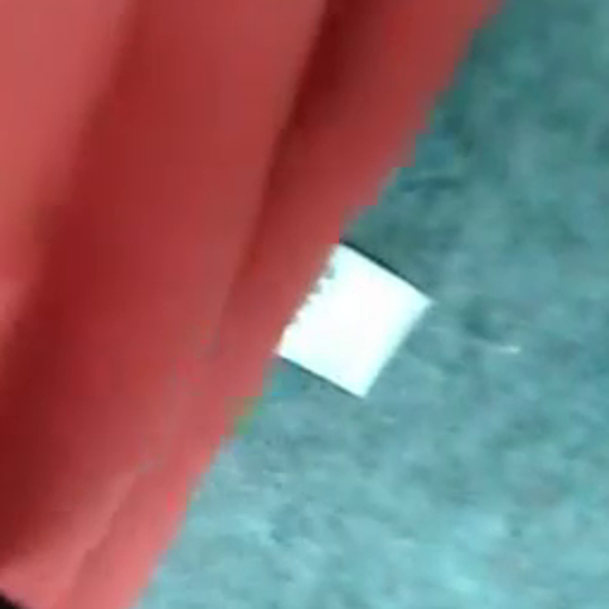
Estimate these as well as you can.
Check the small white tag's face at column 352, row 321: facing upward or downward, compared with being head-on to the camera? downward
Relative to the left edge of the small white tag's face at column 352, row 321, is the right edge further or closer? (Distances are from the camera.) further
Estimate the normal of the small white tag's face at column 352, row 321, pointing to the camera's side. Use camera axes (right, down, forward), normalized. x=0.21, y=0.25, z=-0.95
